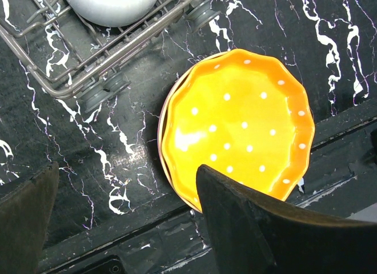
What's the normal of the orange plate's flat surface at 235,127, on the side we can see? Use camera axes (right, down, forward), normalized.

x=0.43, y=0.07, z=-0.90

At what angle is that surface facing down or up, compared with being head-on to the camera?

2 degrees down

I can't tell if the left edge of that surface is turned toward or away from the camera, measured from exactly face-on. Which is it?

Toward the camera

